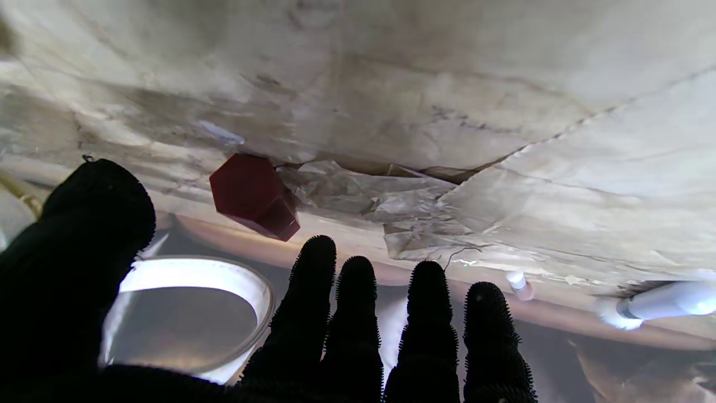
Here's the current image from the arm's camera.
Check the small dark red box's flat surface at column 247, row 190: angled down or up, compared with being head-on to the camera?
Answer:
Up
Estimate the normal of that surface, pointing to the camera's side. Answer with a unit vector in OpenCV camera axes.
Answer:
(-0.01, -0.22, -0.98)
